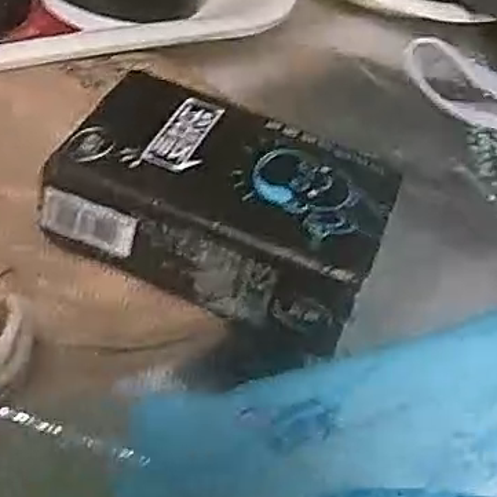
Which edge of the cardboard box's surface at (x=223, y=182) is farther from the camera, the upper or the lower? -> Upper
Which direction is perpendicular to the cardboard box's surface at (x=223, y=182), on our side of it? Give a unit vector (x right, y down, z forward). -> x=0.27, y=-0.75, z=-0.60
